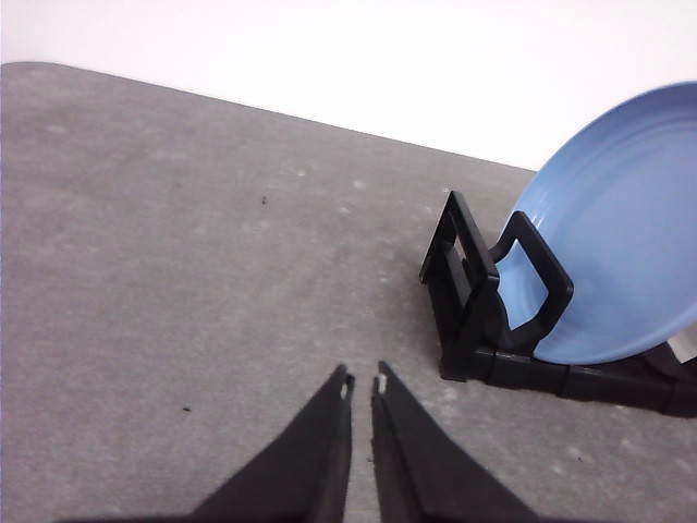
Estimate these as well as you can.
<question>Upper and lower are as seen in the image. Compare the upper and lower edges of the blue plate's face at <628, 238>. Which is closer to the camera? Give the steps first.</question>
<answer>Normal (right, down, forward): [-0.86, -0.44, -0.25]
Result: The lower edge</answer>
